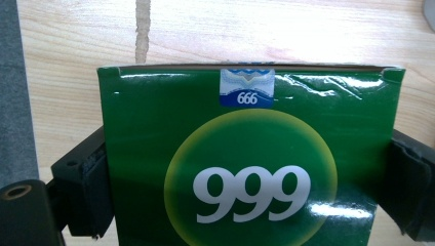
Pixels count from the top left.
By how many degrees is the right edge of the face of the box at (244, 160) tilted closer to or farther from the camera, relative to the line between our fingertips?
2 deg farther from the camera

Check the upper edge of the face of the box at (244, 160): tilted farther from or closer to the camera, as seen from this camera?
closer to the camera

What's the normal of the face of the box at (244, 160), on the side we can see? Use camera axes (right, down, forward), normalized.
x=0.04, y=0.23, z=-0.97

